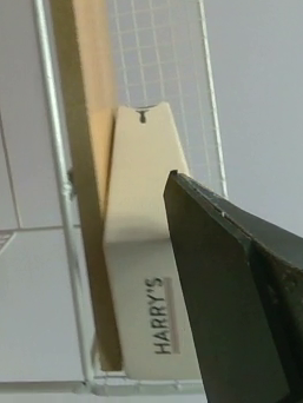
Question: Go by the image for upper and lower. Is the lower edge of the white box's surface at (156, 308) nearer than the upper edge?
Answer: no

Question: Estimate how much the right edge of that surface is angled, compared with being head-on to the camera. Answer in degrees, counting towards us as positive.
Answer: 9

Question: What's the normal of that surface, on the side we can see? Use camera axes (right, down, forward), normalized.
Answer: (-0.12, 0.35, -0.93)

